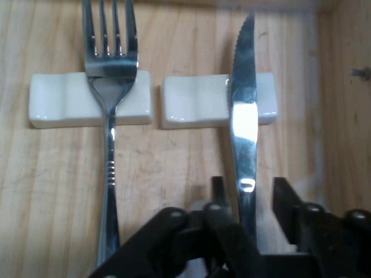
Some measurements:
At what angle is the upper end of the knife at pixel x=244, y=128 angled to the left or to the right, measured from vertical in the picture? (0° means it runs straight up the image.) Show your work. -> Ends: upper x=243, y=13; lower x=247, y=241
Result: To the left by 1°
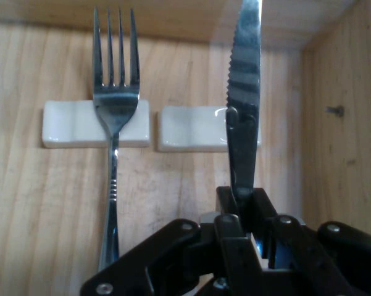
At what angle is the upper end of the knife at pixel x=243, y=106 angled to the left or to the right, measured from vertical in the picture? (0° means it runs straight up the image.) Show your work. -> Ends: upper x=247, y=0; lower x=240, y=205
Result: To the right by 2°
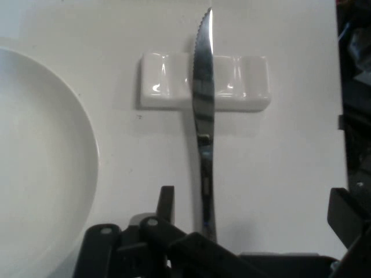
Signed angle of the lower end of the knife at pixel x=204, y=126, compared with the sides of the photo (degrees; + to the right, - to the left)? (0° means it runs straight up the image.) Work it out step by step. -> Ends: lower x=208, y=241; upper x=201, y=8
Result: 2
